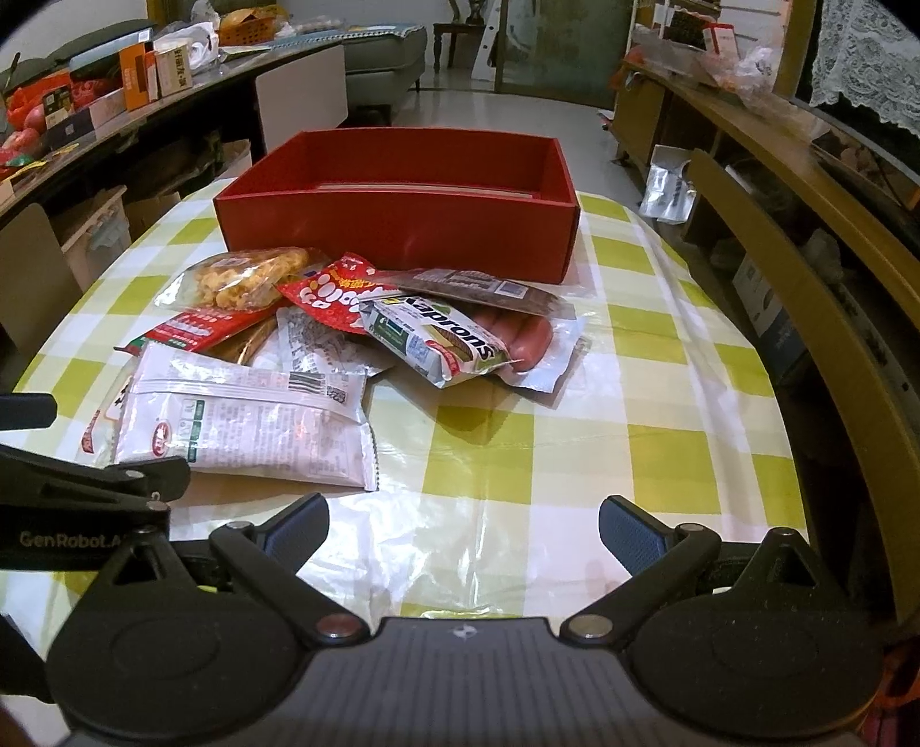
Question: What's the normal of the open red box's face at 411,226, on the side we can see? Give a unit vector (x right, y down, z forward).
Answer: [-0.12, 0.71, -0.69]

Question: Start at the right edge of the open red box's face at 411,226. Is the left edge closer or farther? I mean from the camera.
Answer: Farther.

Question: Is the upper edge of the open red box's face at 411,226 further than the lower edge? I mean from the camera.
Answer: No.

